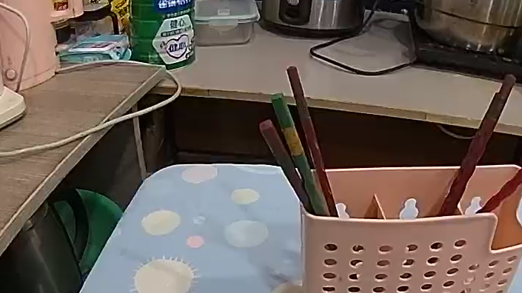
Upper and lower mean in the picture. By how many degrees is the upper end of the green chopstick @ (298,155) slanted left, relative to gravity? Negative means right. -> 21
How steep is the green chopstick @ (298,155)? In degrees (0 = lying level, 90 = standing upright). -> 69 deg
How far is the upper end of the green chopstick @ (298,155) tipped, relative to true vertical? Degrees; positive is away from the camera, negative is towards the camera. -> 2
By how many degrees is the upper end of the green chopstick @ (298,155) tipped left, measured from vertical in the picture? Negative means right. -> 21
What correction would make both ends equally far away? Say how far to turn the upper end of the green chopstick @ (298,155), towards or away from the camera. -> turn it away from the camera by 27 deg
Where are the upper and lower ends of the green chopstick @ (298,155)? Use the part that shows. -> (275,94) and (323,217)
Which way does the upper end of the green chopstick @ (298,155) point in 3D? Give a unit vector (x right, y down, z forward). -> [-0.36, -0.84, -0.41]
